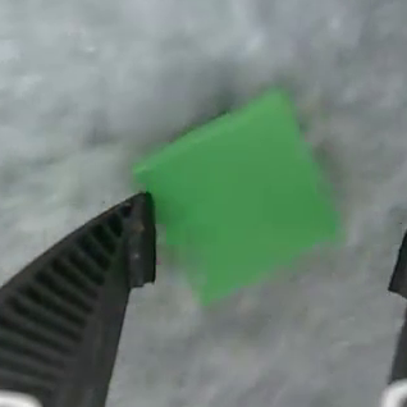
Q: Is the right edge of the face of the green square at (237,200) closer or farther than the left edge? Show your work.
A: Normal (right, down, forward): [0.17, 0.30, -0.94]
Result: farther
